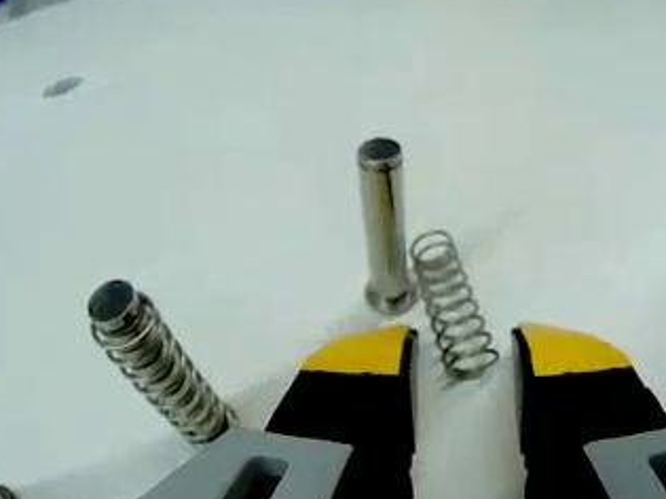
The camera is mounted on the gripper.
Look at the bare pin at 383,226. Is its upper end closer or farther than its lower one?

Closer.

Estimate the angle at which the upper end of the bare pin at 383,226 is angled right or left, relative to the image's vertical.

6° left.

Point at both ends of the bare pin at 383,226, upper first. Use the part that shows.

376,138 and 393,314

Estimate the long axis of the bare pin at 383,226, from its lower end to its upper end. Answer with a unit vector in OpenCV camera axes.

x=-0.14, y=-0.69, z=-0.71

